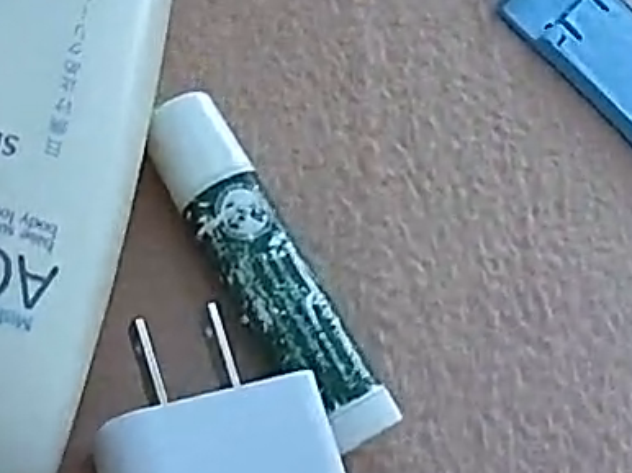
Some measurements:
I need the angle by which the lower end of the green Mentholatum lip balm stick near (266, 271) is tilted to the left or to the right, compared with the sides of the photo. right by 33°
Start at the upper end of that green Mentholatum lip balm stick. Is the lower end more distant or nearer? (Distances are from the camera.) nearer
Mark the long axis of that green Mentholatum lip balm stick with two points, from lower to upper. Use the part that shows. (374, 437) and (159, 104)
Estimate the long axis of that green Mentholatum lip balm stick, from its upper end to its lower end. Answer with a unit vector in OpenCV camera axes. x=0.54, y=0.82, z=-0.18
